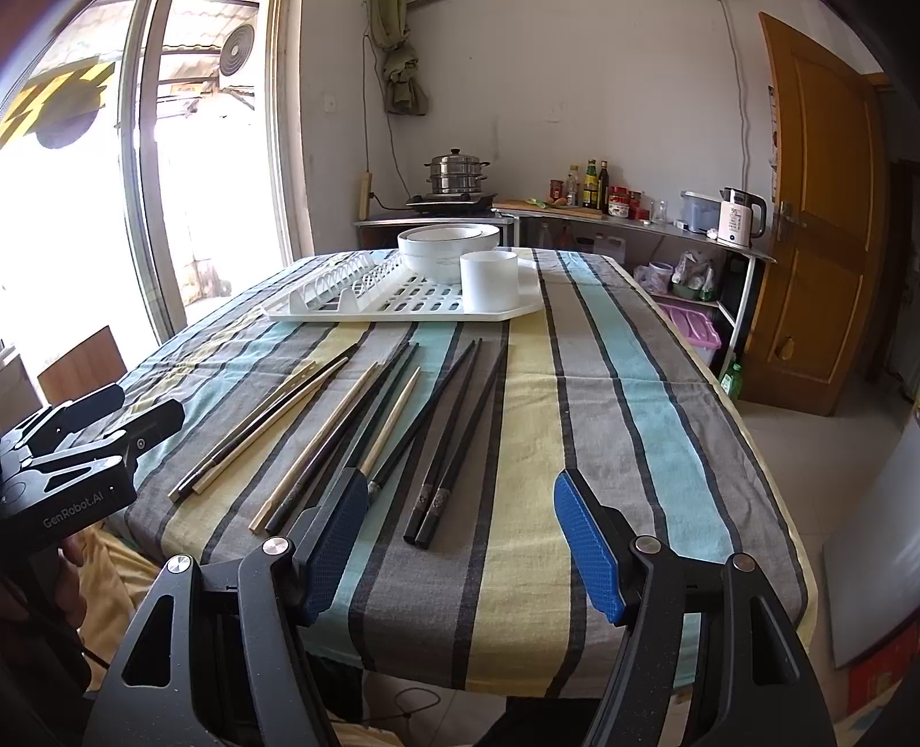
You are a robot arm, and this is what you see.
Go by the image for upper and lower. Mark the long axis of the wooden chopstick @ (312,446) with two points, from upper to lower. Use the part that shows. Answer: (377,363) and (252,532)
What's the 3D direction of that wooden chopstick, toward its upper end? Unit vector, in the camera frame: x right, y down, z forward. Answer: (0.23, -0.52, 0.82)
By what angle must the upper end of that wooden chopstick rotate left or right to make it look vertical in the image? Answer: turn it left by 36 degrees
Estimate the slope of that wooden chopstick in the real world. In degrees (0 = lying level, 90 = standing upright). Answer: 0 degrees
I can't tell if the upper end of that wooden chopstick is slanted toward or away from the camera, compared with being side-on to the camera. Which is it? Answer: away from the camera
